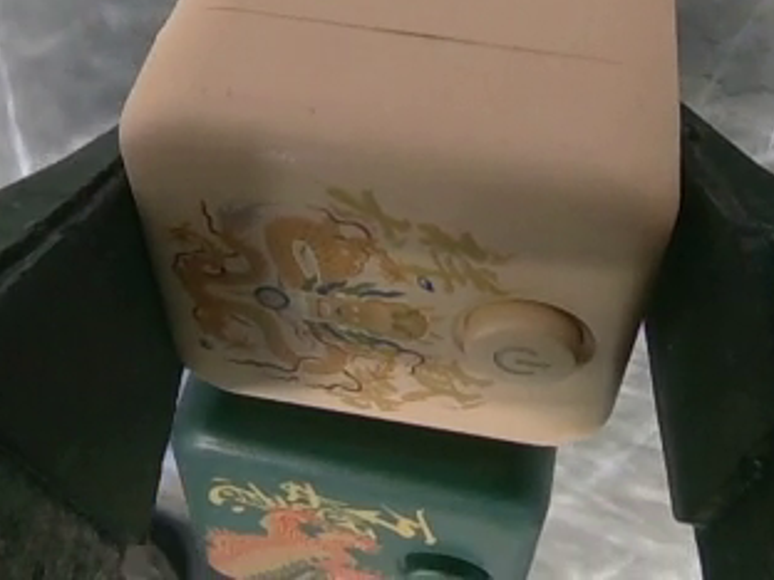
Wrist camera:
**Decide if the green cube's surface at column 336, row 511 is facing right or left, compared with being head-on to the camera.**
Left

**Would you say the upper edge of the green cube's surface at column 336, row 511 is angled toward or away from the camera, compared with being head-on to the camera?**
Toward

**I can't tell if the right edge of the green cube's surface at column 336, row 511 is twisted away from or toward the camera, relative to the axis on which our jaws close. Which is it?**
Toward

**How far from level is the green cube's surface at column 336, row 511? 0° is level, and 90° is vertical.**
12 degrees

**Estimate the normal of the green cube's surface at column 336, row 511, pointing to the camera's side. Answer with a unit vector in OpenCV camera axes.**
[-0.23, 0.79, -0.57]

